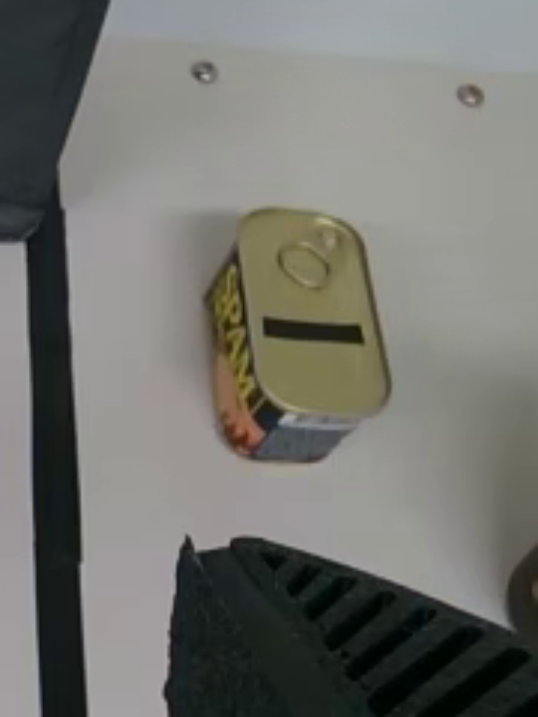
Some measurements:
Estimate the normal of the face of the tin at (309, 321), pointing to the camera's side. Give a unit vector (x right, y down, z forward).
(0.34, -0.55, -0.77)
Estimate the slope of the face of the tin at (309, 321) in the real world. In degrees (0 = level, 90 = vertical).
2 degrees
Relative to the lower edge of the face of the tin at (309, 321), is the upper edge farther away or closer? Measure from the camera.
farther away
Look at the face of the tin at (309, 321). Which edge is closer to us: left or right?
the left edge
